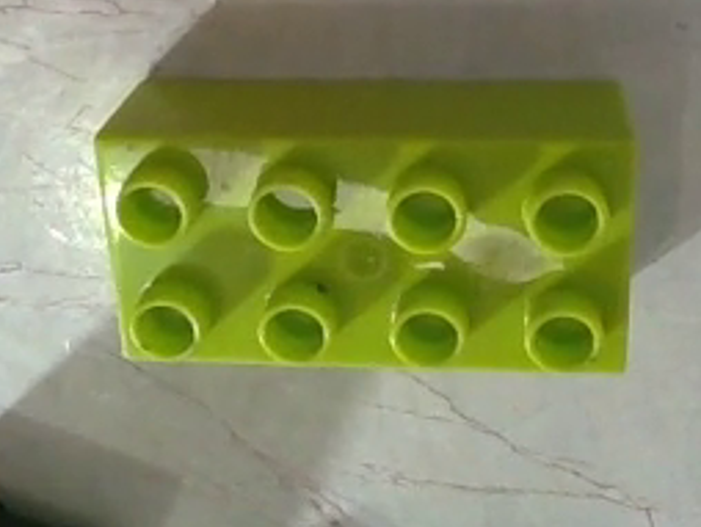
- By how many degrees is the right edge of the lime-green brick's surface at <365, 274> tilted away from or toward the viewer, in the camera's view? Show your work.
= Normal (right, down, forward): (-0.13, 0.47, -0.87)
Result: Toward the viewer by 8°.
